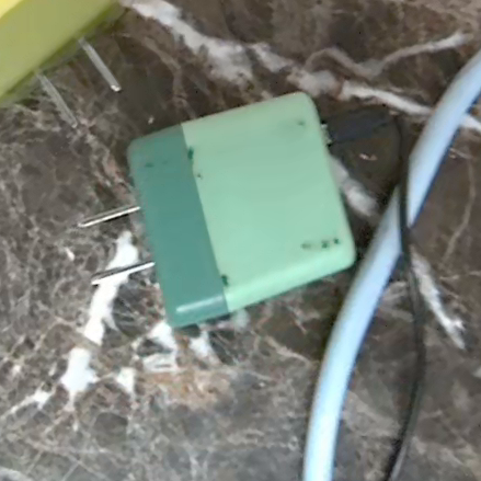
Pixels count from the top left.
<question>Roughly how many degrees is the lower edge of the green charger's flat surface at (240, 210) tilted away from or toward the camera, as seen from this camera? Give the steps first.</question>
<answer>Normal (right, down, forward): x=0.09, y=0.07, z=-0.99
Result: 2 deg away</answer>
